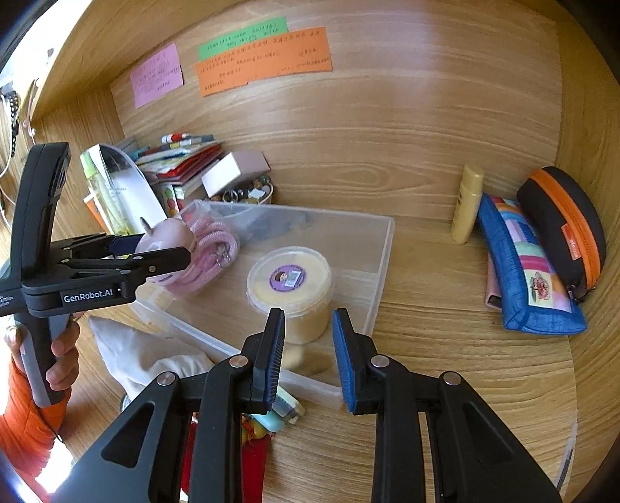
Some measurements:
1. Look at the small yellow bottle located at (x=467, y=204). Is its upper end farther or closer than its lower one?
Closer
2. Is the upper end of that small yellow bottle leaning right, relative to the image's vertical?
Yes
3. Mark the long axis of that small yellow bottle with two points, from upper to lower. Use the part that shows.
(x=475, y=164) and (x=457, y=243)
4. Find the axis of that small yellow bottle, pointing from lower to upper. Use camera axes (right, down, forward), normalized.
x=-0.15, y=-0.74, z=-0.66
